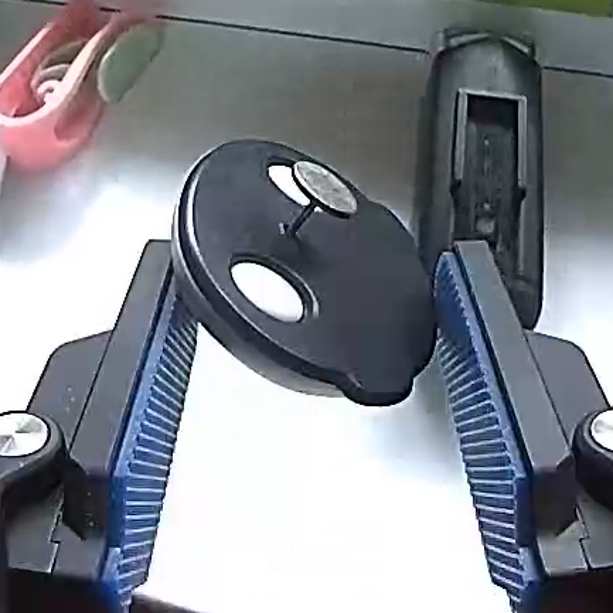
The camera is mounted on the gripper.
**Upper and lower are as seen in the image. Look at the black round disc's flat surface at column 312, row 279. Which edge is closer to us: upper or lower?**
The lower edge

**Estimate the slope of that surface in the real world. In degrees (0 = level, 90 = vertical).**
38°

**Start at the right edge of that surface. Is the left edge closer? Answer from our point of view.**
Yes

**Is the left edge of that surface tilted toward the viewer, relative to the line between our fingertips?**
Yes

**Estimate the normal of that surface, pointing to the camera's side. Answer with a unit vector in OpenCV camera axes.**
x=0.48, y=-0.57, z=-0.67

